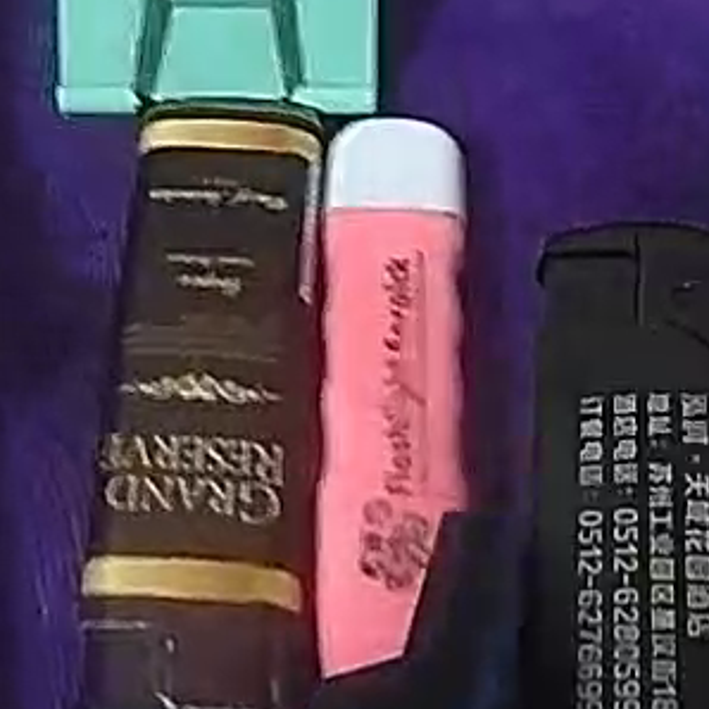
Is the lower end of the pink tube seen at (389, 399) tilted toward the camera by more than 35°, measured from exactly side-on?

no

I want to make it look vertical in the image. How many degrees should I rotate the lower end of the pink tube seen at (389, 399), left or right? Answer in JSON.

{"turn": "right", "degrees": 2}

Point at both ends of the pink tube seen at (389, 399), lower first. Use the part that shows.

(381, 679) and (403, 119)

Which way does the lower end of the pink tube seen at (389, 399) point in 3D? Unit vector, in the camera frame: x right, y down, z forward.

(-0.05, 0.89, -0.46)

